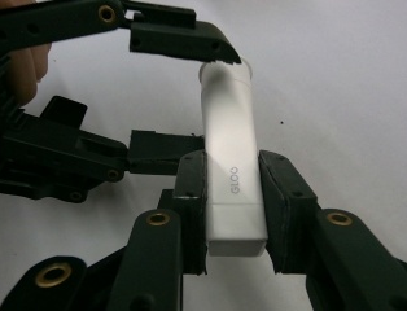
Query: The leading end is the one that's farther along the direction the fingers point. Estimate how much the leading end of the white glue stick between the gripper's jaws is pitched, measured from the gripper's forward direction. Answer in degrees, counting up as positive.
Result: 39
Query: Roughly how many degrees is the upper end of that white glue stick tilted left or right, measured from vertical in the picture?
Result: 4° left.
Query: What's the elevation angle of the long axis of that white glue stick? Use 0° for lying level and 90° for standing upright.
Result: 1°.
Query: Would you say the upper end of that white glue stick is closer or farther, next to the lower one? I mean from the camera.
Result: Farther.
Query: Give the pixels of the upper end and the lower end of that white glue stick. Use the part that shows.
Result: x=225, y=61 and x=237, y=256
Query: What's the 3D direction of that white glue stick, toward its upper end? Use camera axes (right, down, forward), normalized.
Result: [0.00, -0.84, 0.55]
